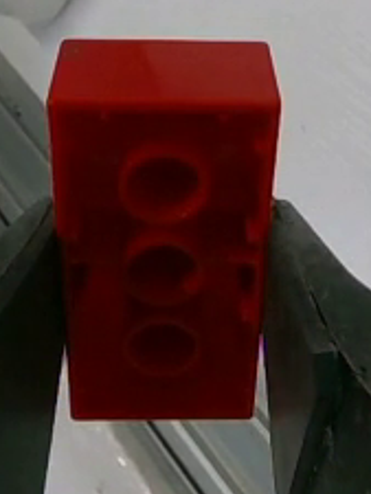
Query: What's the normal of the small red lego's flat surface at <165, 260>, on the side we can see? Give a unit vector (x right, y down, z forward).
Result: x=0.02, y=0.62, z=-0.79
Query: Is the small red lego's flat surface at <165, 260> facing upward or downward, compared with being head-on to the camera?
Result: Down.
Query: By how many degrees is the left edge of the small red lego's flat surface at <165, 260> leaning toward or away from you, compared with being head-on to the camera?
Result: 0°.
